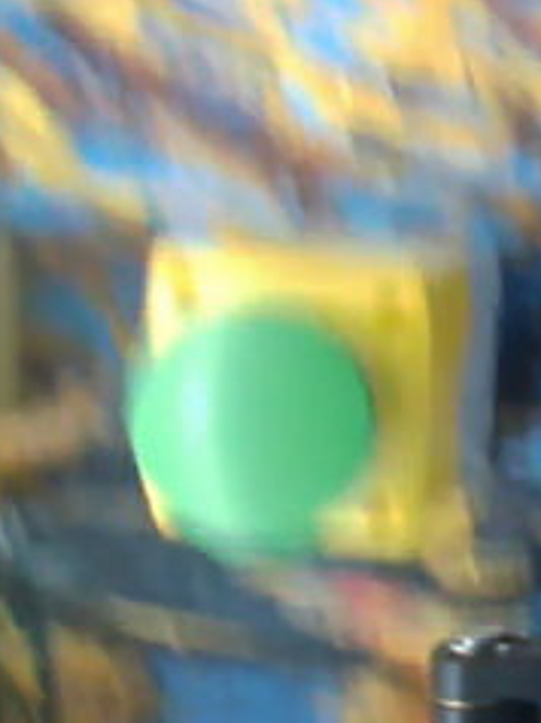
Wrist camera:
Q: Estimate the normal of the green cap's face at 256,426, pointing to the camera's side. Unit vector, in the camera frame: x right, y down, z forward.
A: x=-0.39, y=0.26, z=-0.88
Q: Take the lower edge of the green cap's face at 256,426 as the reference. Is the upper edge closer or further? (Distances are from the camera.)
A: Closer
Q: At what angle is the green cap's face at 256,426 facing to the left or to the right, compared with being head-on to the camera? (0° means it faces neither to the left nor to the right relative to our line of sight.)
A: 24 deg left
